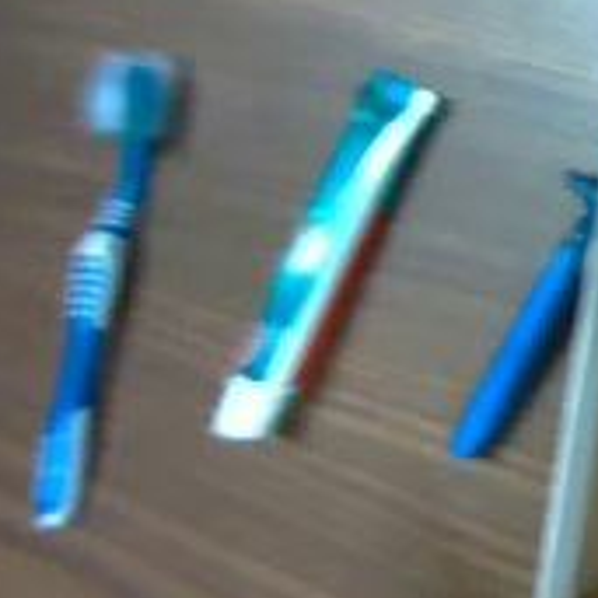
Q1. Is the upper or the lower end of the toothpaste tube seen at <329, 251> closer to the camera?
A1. upper

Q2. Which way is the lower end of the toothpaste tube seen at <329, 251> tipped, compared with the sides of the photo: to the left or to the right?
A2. left

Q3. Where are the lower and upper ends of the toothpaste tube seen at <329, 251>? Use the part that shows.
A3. <244, 442> and <406, 78>

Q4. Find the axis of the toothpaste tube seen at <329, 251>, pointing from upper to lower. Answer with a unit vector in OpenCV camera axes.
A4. x=-0.30, y=0.91, z=0.29

